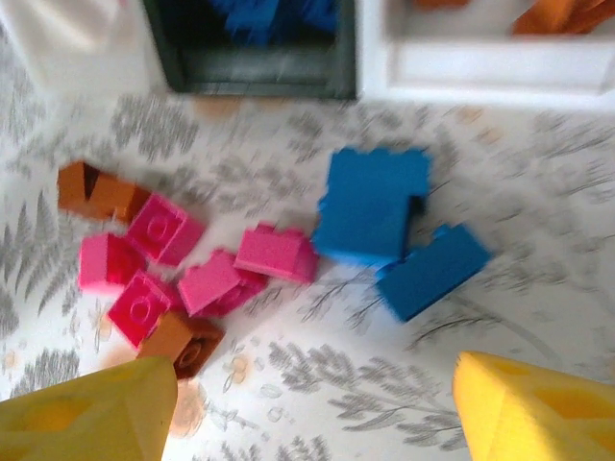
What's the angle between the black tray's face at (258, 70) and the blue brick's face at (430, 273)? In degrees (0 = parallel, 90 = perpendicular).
46°
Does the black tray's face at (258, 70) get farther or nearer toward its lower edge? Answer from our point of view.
Farther
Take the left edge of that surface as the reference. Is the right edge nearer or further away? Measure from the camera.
Nearer
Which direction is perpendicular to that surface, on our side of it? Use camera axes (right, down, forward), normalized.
(-0.35, 0.51, -0.79)
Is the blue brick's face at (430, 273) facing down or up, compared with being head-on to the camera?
Up
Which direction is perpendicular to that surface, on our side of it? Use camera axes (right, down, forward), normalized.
(-0.29, -0.25, -0.92)
